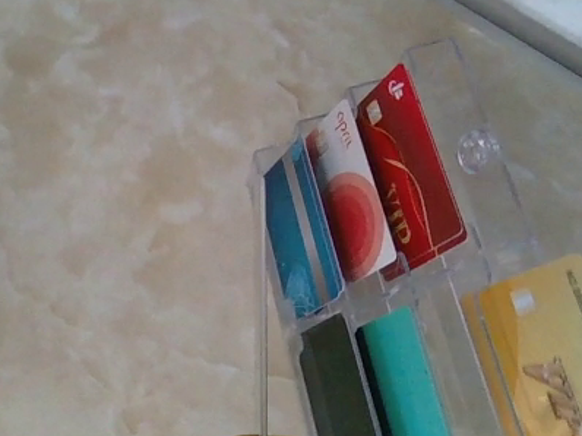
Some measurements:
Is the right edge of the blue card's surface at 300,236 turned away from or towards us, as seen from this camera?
Towards us.
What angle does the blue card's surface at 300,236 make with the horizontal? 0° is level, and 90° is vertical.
61°.
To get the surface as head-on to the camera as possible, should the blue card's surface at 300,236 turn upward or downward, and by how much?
Turn it upward by 2°.
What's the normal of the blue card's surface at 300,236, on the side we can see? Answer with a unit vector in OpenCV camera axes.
(-0.84, 0.00, -0.54)
